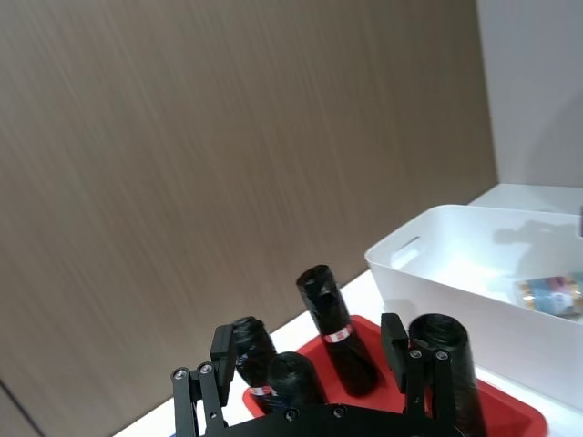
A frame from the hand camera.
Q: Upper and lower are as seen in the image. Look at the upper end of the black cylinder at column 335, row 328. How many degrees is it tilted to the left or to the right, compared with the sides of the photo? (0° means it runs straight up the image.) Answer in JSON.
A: {"direction": "left", "degrees": 23}
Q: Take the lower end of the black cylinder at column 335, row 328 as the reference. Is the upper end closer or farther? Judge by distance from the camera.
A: closer
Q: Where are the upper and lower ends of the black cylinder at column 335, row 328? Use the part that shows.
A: column 310, row 268 and column 363, row 395
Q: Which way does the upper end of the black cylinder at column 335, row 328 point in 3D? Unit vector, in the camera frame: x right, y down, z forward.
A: x=-0.38, y=-0.90, z=-0.20
